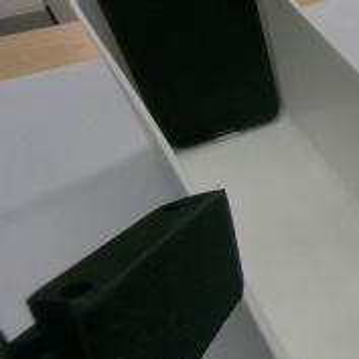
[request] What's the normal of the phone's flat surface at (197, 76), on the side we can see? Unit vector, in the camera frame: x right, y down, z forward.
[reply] x=0.19, y=0.49, z=-0.85
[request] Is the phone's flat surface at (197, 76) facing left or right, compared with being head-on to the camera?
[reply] Right.
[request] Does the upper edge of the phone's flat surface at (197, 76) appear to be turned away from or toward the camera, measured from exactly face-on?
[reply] Toward.
